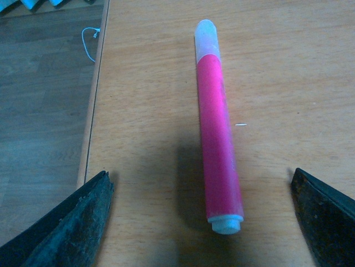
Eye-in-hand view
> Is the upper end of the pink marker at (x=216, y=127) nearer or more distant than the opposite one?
More distant
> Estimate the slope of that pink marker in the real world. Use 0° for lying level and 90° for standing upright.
0°
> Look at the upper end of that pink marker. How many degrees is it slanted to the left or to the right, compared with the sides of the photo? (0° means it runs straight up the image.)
7° to the left
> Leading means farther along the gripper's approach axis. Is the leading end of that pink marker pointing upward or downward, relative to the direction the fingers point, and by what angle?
30° upward
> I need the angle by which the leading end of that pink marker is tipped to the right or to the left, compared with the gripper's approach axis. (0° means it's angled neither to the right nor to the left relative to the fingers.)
2° to the left
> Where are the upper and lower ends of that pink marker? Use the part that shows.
(x=203, y=20) and (x=227, y=234)
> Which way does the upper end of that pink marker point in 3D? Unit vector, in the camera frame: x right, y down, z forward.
x=-0.01, y=-0.86, z=0.51
